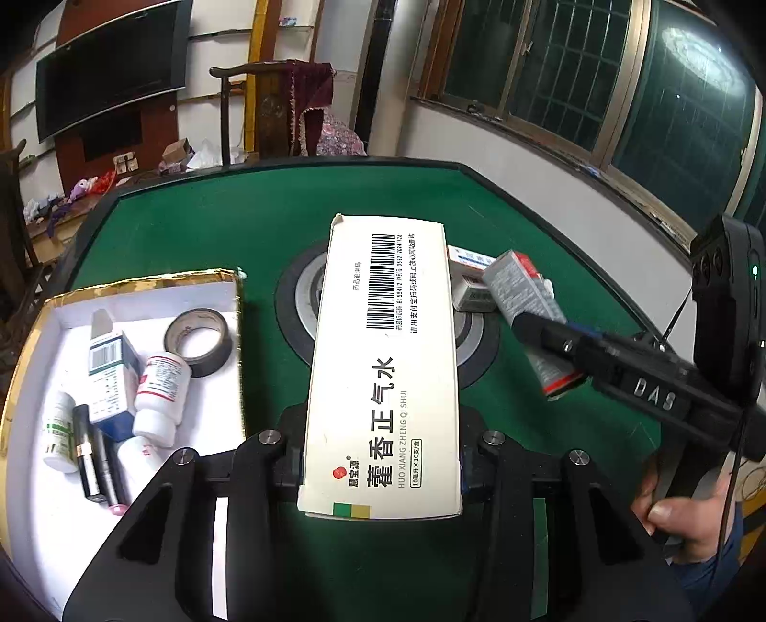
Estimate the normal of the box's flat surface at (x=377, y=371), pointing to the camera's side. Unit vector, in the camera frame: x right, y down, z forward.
[0.02, -0.49, -0.87]
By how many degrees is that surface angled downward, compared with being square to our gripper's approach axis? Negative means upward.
-44
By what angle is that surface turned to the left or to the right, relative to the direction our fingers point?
0°.
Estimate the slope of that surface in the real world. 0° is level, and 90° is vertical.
17°.
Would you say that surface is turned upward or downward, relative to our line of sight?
Up.
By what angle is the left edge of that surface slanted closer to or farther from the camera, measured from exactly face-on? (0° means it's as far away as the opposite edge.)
0°.
